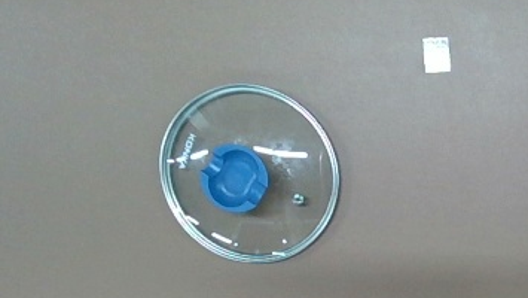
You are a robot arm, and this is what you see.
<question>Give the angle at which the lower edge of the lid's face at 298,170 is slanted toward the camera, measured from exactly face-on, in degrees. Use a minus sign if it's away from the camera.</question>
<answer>-3</answer>
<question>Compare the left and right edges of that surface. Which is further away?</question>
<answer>Left</answer>
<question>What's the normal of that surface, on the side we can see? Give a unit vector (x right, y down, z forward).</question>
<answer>(-0.30, 0.02, -0.95)</answer>
